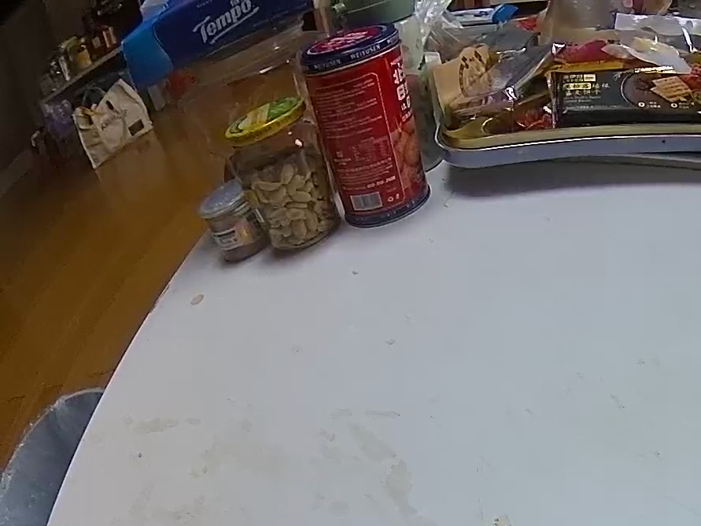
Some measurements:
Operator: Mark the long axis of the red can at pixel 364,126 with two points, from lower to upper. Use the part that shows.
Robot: 389,223 and 343,31
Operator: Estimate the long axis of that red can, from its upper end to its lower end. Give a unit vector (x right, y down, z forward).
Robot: [0.31, 0.80, 0.52]
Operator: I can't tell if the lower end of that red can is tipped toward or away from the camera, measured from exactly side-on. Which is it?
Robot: Away from the camera.
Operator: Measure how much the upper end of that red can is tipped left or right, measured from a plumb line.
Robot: Right by 1 degree.
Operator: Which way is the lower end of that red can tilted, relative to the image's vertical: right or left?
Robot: Right.
